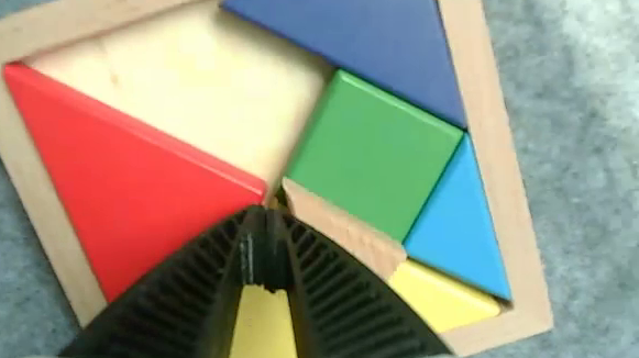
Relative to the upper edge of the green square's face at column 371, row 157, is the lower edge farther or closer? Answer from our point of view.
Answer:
Farther
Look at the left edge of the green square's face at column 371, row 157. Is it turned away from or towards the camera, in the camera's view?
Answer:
Towards
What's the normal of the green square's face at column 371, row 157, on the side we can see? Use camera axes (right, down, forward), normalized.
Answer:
x=0.07, y=0.31, z=-0.95
